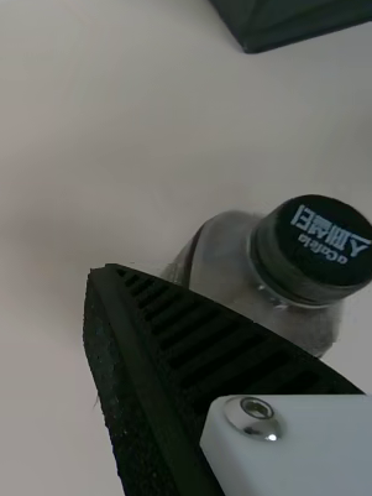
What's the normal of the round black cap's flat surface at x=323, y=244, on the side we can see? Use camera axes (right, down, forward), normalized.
(0.30, -0.37, -0.88)
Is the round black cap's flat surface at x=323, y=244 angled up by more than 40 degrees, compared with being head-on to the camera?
no
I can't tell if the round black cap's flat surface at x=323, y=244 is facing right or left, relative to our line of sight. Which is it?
right
